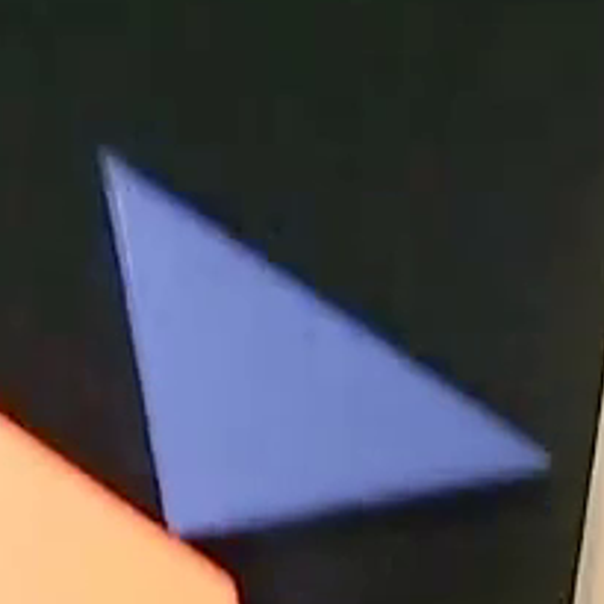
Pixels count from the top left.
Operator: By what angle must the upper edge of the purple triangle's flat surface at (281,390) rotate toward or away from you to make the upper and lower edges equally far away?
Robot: turn it 7° toward me
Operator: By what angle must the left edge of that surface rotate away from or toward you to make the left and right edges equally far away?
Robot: turn it 2° toward me
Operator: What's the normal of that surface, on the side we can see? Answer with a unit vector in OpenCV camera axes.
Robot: x=-0.01, y=-0.19, z=-0.98
